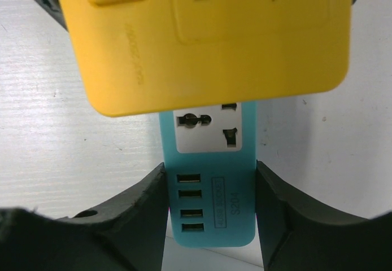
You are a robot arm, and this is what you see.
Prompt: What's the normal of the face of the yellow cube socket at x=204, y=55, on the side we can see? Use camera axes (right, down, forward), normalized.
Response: x=-0.08, y=0.27, z=-0.96

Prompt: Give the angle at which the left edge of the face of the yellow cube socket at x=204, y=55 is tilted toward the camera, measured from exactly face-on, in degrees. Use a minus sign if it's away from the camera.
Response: -3

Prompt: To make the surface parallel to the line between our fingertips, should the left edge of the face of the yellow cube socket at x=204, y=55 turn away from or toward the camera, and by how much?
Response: 0°

